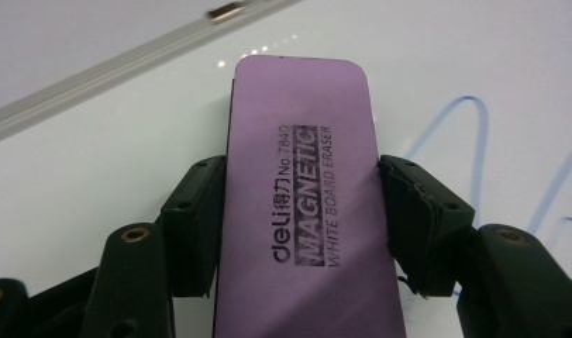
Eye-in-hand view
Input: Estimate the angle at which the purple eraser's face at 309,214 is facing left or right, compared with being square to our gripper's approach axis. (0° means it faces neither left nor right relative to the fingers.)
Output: Right by 5°.
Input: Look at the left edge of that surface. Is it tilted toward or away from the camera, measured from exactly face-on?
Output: Toward the camera.
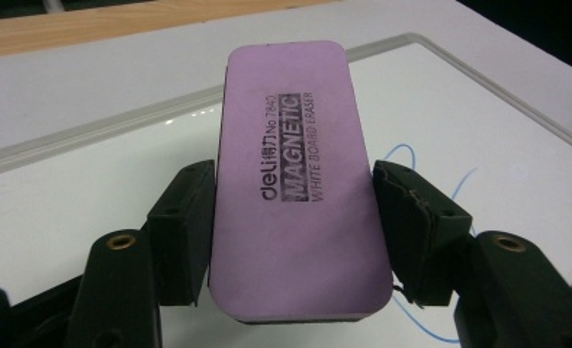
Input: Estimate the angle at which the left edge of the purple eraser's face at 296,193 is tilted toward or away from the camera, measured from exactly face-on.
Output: Toward the camera by 5°.
